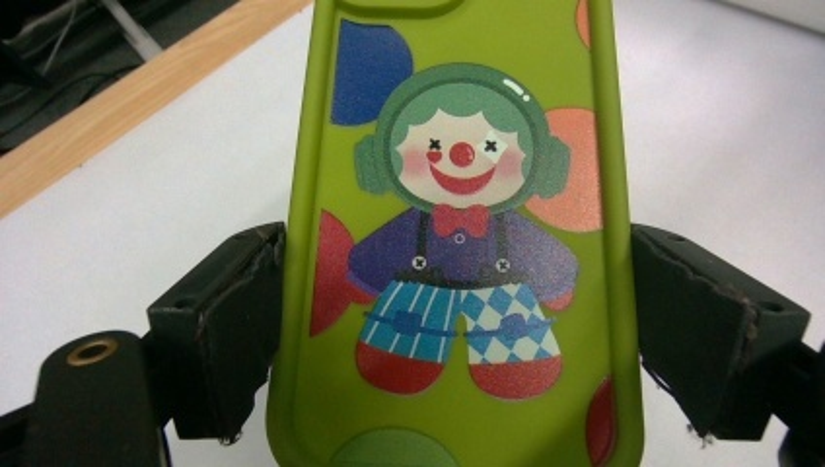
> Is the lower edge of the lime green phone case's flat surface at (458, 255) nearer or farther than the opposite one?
nearer
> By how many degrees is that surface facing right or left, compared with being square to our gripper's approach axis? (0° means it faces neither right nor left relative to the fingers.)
2 degrees left
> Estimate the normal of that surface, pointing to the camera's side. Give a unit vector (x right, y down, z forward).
x=-0.03, y=-0.23, z=-0.97
